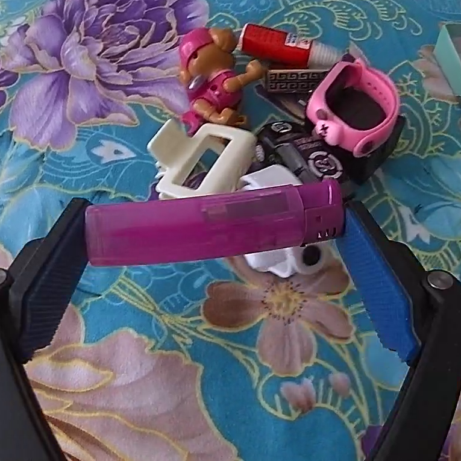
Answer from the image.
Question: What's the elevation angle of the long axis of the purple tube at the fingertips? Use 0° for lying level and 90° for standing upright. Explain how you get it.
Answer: Ends: left 86,240; right 343,206
Axis, right to left (right, down, forward): x=-0.98, y=0.14, z=-0.17
Up: x=-0.03, y=-0.34, z=-0.94
Result: 8°.

